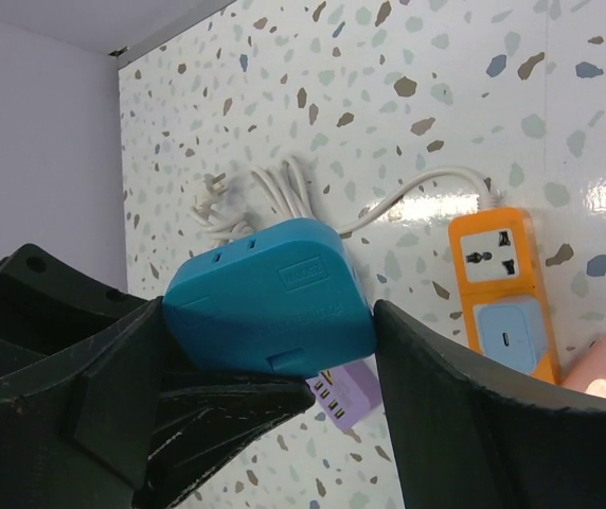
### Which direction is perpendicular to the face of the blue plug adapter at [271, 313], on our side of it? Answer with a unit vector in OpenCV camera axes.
[0.01, 0.44, -0.90]

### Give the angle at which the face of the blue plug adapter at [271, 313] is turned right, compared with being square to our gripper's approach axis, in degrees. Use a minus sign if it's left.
-3

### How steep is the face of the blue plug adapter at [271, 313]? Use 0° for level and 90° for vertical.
44 degrees

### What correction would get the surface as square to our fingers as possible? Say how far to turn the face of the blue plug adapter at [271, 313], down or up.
turn it down by 23 degrees

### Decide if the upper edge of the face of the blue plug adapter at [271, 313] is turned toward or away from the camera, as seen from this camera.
toward the camera

